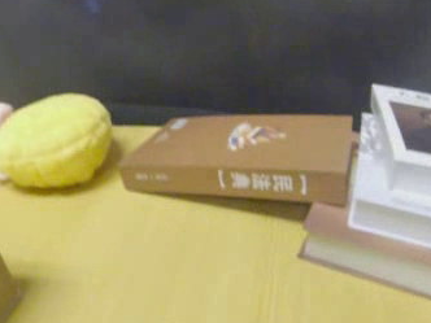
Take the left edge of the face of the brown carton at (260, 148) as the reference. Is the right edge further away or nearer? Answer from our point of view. Nearer.
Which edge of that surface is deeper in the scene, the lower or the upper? Upper.
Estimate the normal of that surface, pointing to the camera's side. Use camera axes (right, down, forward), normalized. x=-0.17, y=-0.89, z=-0.42
